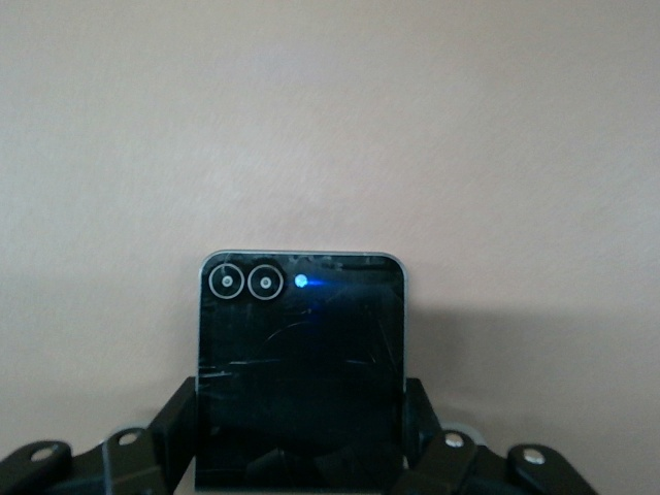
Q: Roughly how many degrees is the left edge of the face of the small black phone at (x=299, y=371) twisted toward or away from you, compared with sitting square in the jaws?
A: Toward me by 1°
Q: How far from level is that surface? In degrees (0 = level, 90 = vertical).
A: 3°
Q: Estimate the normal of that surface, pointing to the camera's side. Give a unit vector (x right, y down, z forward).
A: [0.02, -0.07, -1.00]
